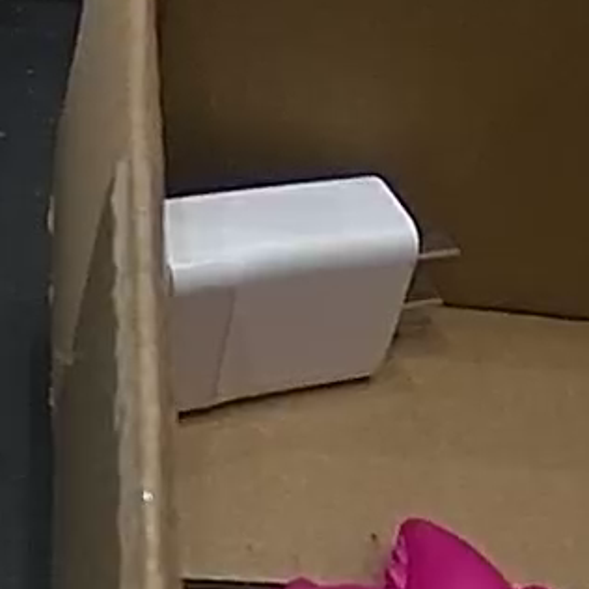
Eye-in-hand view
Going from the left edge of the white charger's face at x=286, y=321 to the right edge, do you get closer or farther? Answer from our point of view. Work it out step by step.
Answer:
Normal (right, down, forward): [0.39, 0.63, -0.67]
Result: Farther.
